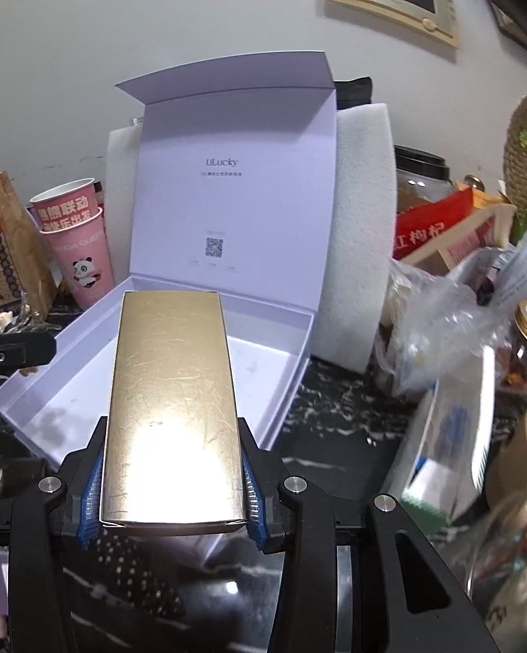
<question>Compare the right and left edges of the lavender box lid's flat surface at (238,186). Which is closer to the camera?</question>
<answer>right</answer>
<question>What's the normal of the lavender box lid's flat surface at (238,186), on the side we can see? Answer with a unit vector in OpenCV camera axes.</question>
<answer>(-0.32, 0.19, -0.93)</answer>
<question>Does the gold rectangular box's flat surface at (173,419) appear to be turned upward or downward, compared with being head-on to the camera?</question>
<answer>up</answer>
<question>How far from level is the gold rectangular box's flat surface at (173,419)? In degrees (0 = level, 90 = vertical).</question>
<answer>17°</answer>
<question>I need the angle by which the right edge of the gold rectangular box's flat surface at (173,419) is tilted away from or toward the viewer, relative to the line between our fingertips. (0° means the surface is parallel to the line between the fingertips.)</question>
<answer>away by 5°</answer>
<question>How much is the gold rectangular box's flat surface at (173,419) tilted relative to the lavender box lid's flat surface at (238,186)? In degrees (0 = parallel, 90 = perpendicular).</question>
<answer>66°</answer>
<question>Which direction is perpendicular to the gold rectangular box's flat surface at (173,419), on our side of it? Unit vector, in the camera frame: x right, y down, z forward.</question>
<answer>(0.30, -0.67, -0.68)</answer>
